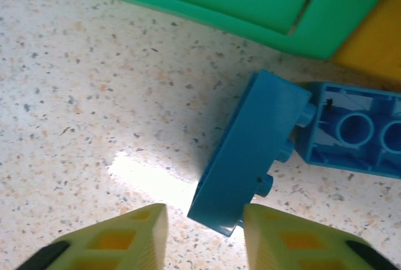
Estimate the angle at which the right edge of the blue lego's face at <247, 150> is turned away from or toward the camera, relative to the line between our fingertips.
toward the camera by 8 deg

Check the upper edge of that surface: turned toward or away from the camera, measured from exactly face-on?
toward the camera

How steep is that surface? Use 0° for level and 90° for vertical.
1 deg

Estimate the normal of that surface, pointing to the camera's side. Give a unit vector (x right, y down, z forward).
[-0.14, 0.24, -0.96]

